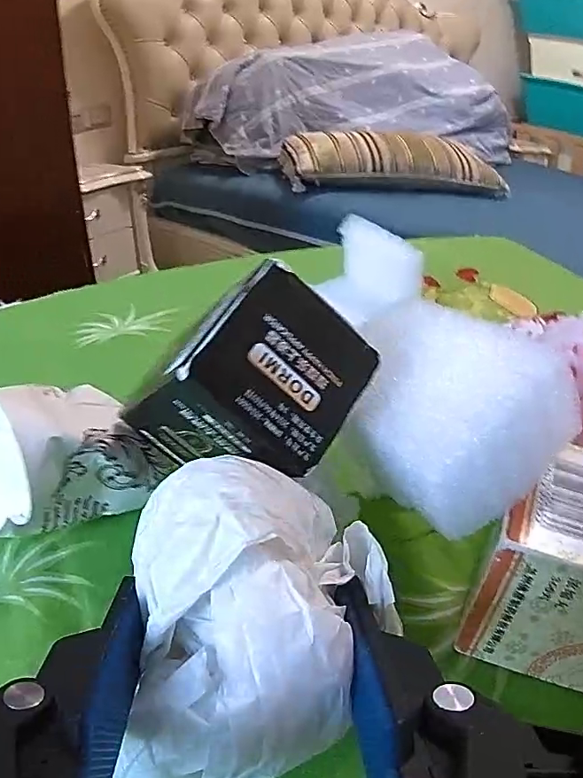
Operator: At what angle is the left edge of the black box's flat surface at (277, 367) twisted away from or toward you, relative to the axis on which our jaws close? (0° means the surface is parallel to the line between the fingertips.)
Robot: toward me by 21°
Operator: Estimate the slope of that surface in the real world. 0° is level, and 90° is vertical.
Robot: 58°
